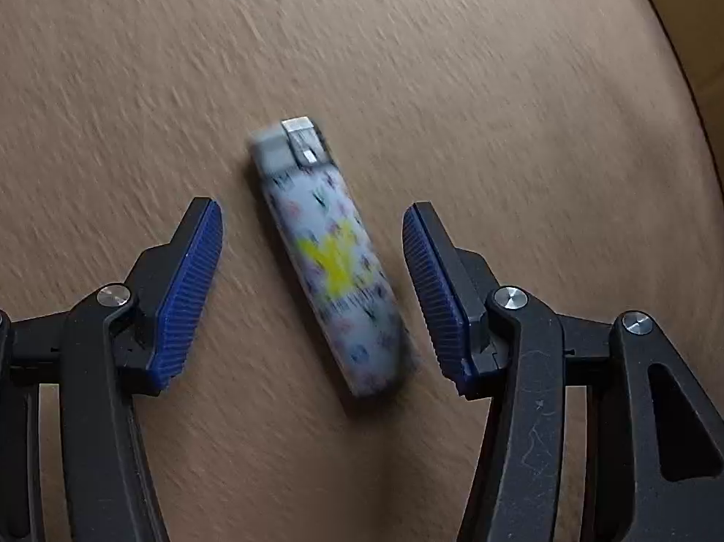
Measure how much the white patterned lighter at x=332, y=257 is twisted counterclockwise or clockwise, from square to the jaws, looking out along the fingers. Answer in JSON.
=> {"direction": "counterclockwise", "degrees": 25}
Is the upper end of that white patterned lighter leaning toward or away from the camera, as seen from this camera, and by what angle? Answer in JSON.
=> {"direction": "toward", "degrees": 2}
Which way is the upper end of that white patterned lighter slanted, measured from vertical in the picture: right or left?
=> Left.
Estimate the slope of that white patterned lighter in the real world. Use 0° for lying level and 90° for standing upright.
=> 2 degrees.
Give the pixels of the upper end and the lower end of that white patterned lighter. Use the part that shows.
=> x=280, y=122 and x=387, y=389
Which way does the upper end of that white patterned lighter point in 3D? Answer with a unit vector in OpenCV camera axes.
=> x=-0.37, y=-0.93, z=-0.09
